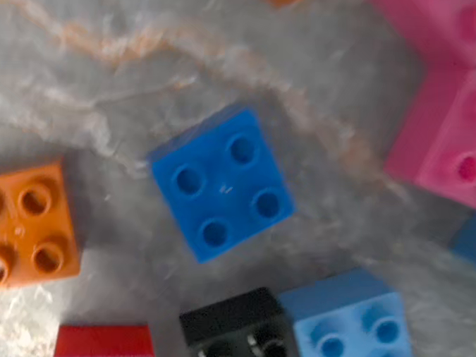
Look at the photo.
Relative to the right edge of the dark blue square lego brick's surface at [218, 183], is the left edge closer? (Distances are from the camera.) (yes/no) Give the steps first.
Normal (right, down, forward): [0.25, 0.15, -0.96]
Result: yes
